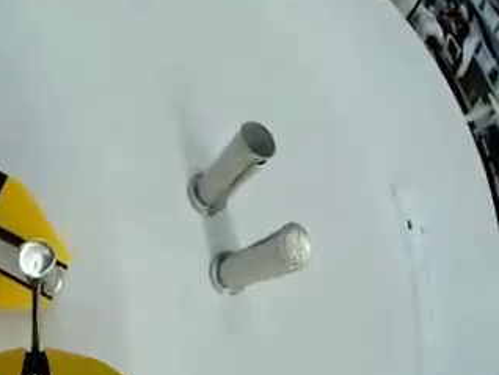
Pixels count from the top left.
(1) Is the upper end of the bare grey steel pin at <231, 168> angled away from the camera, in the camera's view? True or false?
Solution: False.
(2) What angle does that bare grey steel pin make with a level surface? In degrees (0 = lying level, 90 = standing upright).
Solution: 87 deg.
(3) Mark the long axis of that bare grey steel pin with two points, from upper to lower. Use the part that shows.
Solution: <265, 129> and <194, 206>
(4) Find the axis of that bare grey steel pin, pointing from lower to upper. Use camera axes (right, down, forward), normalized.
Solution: x=0.53, y=-0.43, z=-0.73
